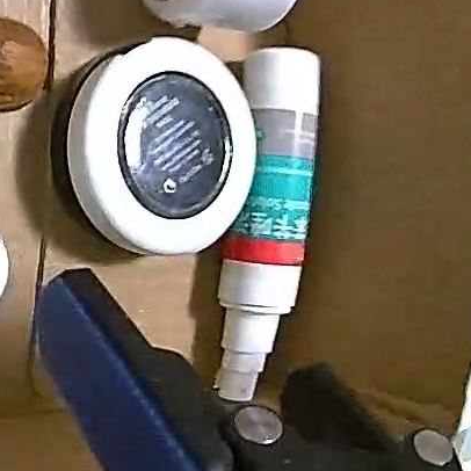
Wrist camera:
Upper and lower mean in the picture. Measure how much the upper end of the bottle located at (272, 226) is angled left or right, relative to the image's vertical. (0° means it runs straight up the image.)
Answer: 10 deg right.
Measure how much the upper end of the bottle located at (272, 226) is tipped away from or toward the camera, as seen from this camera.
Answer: 4 deg toward the camera.
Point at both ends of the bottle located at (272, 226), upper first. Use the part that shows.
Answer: (292, 48) and (231, 400)
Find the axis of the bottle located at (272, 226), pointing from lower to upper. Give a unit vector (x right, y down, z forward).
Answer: (0.16, -0.98, -0.09)
